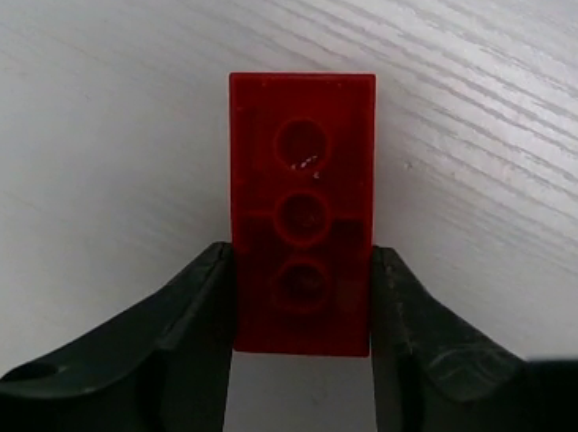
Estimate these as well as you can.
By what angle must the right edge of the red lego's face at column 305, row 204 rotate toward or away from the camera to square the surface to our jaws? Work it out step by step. Normal (right, down, forward): [-0.14, 0.22, -0.97]
Line between the fingertips: [1.00, 0.00, -0.07]
Result: turn it 4 degrees away from the camera
